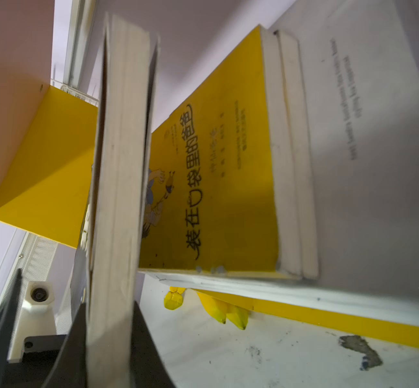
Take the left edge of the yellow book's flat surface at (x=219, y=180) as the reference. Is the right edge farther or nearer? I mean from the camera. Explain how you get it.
Normal (right, down, forward): x=-0.75, y=-0.25, z=-0.61
Result: nearer

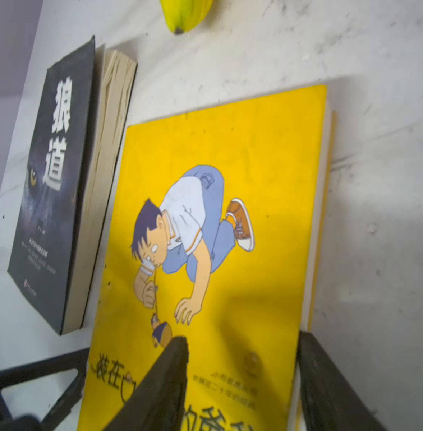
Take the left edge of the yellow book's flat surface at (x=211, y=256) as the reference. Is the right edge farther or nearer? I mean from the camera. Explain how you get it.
Normal (right, down, forward): x=-0.64, y=-0.11, z=-0.76
Result: nearer

